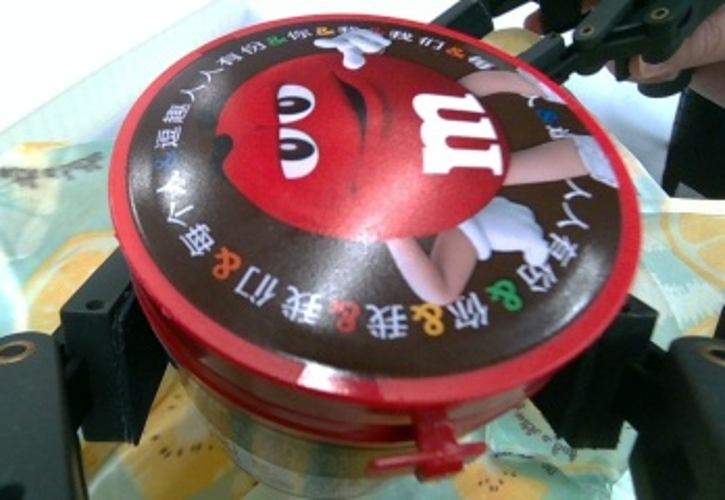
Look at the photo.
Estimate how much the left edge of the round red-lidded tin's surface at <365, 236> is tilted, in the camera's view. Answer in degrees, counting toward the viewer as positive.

12

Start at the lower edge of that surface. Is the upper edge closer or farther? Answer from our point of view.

Farther.

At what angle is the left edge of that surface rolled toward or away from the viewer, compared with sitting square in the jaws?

Toward the viewer by 1 degree.

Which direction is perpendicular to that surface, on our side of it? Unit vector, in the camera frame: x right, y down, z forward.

x=0.16, y=-0.54, z=-0.83

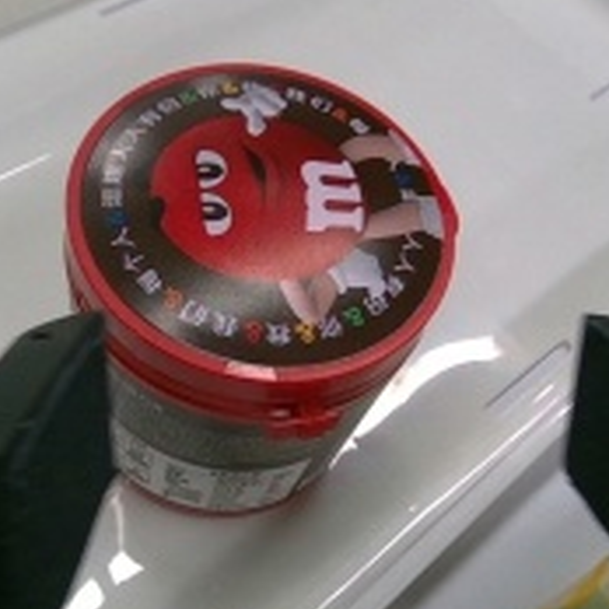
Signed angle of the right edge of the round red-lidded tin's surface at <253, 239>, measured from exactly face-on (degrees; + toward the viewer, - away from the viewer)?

-7

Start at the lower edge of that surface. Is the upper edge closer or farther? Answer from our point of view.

Farther.

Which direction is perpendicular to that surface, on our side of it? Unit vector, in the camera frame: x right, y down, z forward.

x=0.17, y=-0.45, z=-0.87

